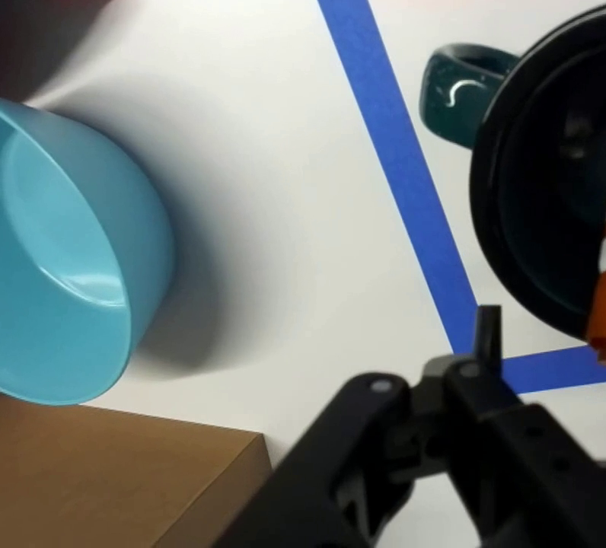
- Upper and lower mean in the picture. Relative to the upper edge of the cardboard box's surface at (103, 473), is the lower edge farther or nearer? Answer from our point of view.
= Nearer.
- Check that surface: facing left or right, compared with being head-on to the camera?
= Left.
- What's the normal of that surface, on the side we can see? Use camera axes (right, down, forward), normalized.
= (-0.14, -0.92, -0.36)
